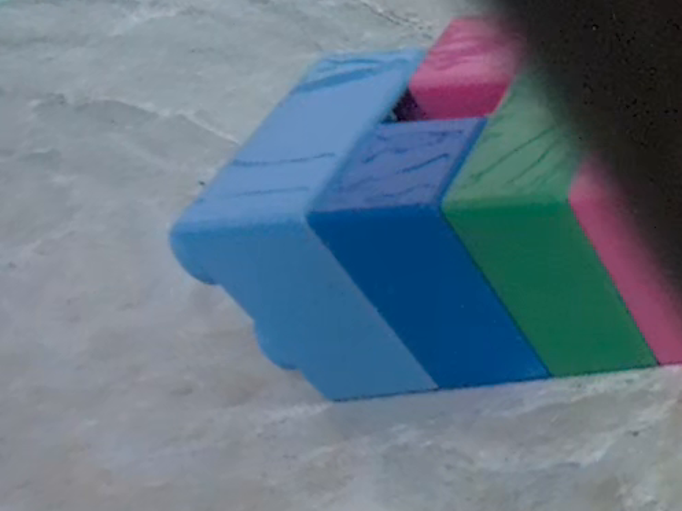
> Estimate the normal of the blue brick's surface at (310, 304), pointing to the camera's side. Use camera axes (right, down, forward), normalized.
x=-0.34, y=0.52, z=-0.79
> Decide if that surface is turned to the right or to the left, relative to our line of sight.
left
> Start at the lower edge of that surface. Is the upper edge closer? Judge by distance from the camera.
yep
